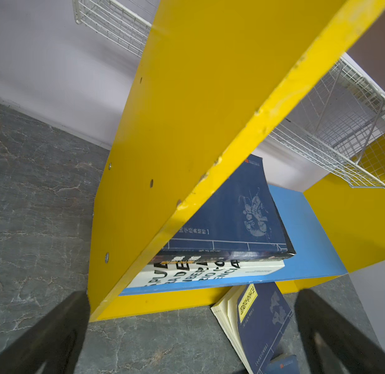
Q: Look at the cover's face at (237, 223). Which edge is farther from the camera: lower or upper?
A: upper
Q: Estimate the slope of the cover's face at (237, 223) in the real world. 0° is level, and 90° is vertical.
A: 10°
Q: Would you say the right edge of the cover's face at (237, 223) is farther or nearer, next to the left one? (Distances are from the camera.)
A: farther
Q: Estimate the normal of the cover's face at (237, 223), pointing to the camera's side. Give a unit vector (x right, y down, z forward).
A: (0.49, -0.44, -0.75)
